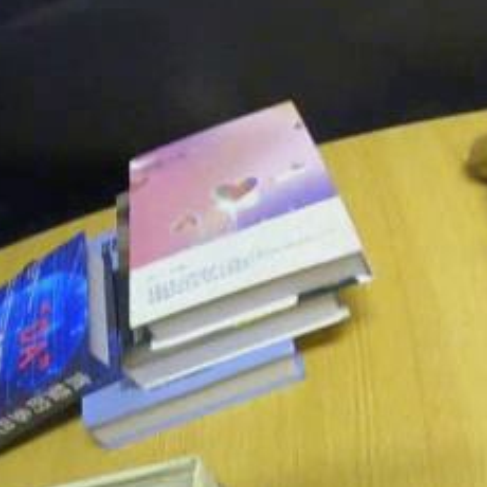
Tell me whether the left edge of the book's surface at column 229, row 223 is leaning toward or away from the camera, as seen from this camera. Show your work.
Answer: Normal (right, down, forward): (-0.36, -0.72, -0.60)
Result: Away.
